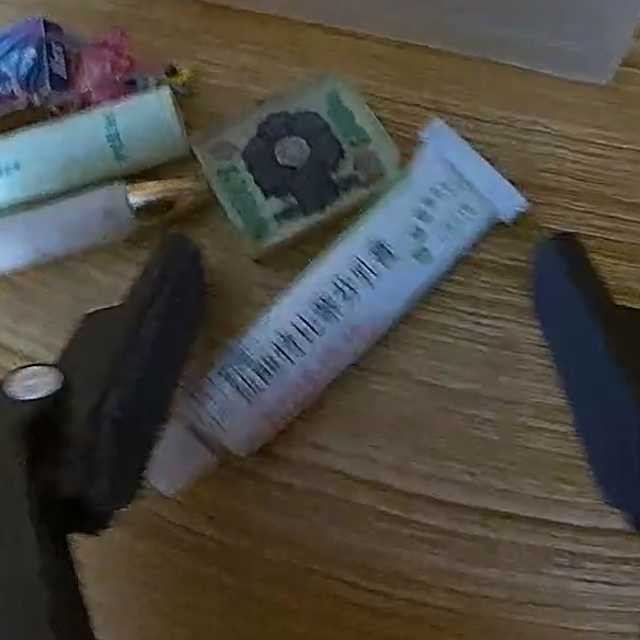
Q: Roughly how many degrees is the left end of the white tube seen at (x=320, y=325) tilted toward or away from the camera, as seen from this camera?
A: away by 1 degree
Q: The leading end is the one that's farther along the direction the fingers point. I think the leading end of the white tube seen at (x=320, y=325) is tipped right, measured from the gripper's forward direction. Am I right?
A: yes
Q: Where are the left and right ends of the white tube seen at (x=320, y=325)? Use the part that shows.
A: (x=146, y=479) and (x=487, y=162)
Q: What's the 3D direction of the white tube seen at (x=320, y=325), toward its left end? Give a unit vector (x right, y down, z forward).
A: (-0.72, 0.69, 0.00)
